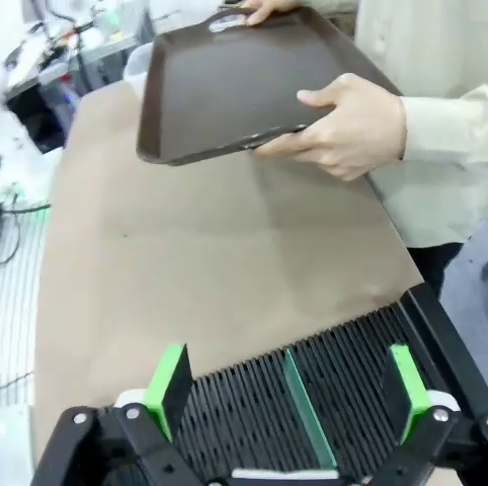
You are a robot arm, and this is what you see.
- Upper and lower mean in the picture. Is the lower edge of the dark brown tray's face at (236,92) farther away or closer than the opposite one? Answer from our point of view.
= closer
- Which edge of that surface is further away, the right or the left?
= the left edge
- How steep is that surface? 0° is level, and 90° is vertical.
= 2 deg
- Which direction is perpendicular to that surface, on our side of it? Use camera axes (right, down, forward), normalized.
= [-0.17, -0.56, -0.81]
